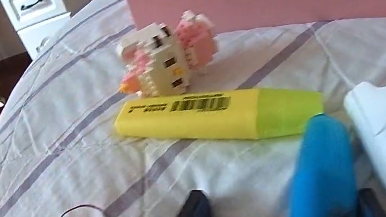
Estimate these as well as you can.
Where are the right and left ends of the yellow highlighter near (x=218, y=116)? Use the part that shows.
(x=324, y=112) and (x=113, y=121)

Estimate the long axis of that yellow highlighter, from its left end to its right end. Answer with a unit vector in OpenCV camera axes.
[0.93, -0.05, -0.35]

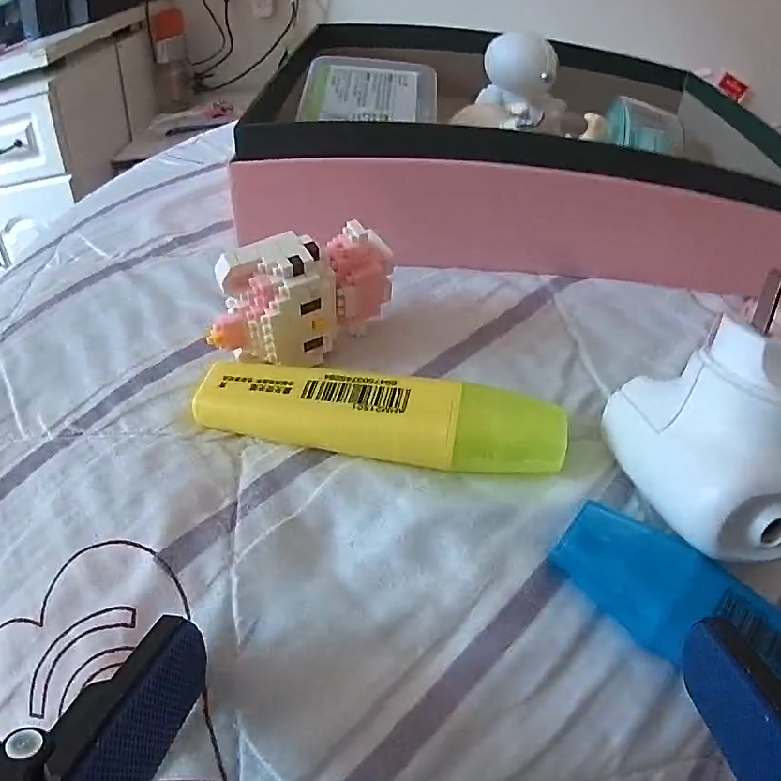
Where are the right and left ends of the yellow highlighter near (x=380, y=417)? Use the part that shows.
(x=566, y=448) and (x=194, y=389)

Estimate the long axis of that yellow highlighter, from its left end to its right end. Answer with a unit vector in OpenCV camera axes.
[0.97, 0.15, -0.17]

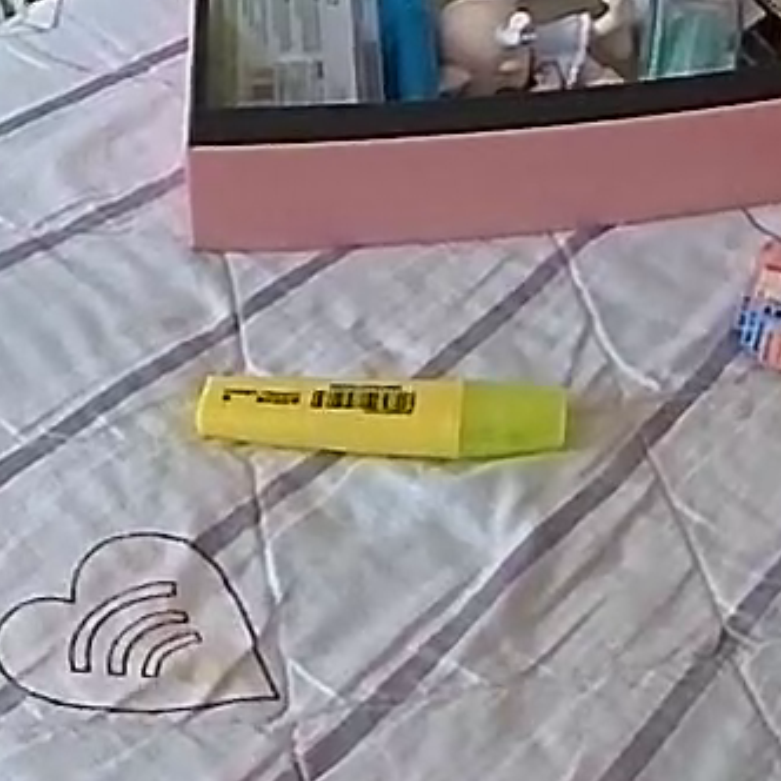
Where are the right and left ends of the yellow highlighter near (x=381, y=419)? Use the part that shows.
(x=569, y=422) and (x=194, y=406)

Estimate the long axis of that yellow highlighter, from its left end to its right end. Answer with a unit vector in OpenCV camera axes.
[0.99, 0.05, -0.11]

